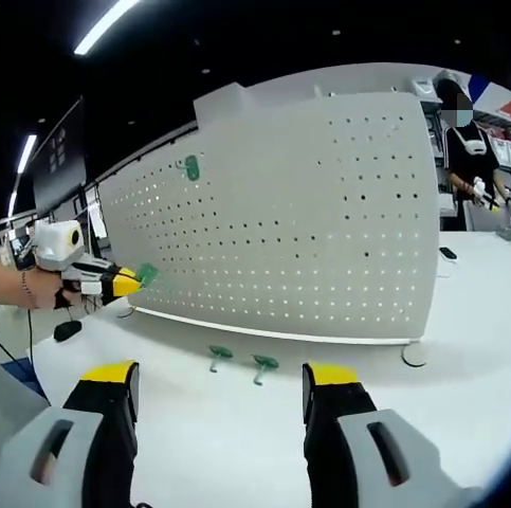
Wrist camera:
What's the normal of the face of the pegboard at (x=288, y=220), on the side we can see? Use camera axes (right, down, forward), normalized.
x=-0.39, y=0.30, z=-0.87
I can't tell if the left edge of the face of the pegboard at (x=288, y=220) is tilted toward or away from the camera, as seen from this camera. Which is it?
Away
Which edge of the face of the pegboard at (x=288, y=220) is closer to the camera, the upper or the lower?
Upper
